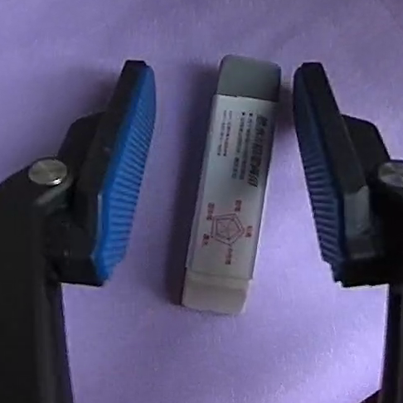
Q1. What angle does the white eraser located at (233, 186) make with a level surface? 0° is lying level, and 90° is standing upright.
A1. 1°

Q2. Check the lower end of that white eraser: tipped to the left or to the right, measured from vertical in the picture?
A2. To the left

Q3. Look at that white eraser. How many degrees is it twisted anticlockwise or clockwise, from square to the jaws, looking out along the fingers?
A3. 12° clockwise

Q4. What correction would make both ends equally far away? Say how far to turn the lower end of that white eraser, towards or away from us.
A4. Turn it 2° away from us

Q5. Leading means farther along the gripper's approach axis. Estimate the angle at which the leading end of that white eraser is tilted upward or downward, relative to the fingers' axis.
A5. 46° upward

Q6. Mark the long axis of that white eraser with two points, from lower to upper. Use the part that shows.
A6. (211, 313) and (253, 58)

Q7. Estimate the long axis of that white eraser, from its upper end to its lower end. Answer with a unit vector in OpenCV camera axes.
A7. (-0.17, 0.99, 0.01)

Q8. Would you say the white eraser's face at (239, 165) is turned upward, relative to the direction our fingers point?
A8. Yes

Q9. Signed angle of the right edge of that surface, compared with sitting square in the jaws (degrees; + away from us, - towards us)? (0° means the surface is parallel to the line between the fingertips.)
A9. 1

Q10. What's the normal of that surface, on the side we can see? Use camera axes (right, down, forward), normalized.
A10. (-0.02, -0.02, -1.00)

